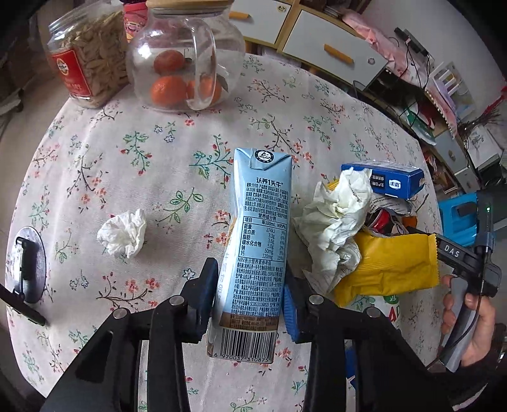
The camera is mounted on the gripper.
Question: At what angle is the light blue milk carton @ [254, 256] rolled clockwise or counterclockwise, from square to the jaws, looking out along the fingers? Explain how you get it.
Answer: Ends: upper [266, 149]; lower [240, 361]
Axis, lower to upper (right, down, forward): (0.12, -0.94, 0.32)
Fingers: (-0.04, -0.23, 0.97)
Result: Clockwise by 8 degrees.

